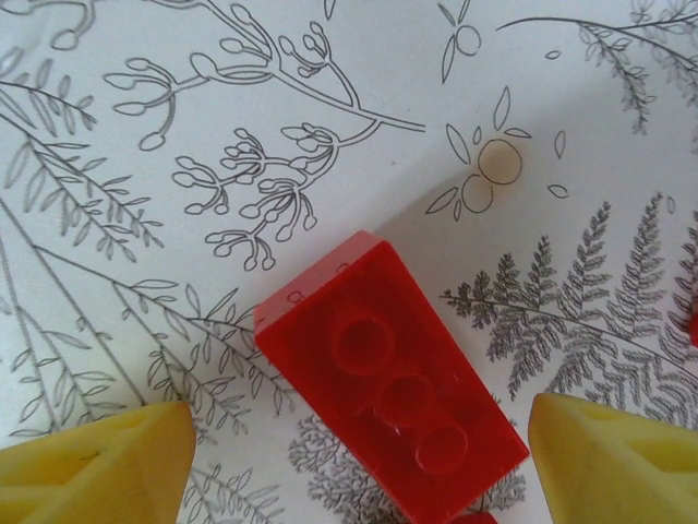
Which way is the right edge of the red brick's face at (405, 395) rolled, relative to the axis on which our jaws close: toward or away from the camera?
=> Away.
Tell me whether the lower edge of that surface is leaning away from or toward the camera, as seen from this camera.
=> Away.
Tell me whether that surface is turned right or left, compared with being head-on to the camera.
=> Right.
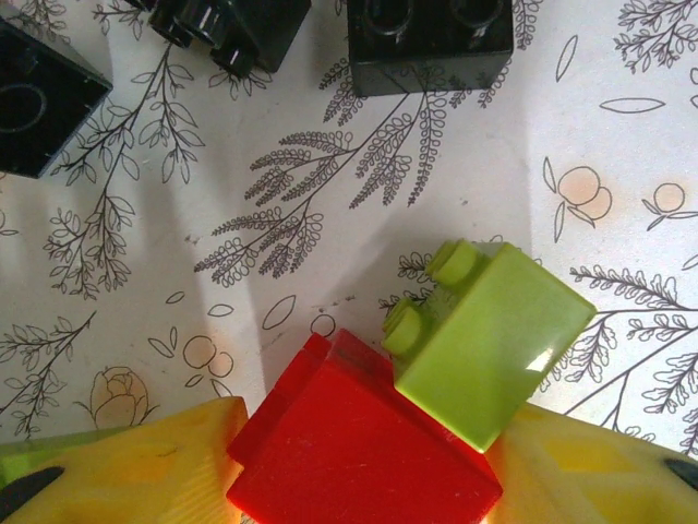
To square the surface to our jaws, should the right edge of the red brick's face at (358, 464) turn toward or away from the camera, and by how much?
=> Turn it 1 deg away from the camera.
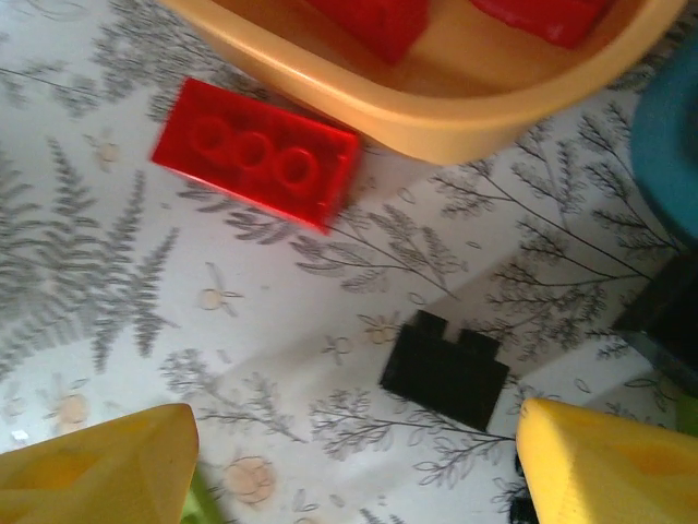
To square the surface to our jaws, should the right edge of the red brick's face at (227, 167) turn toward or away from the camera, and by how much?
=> Turn it 8 deg away from the camera.
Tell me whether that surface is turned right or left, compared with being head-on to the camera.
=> Left.
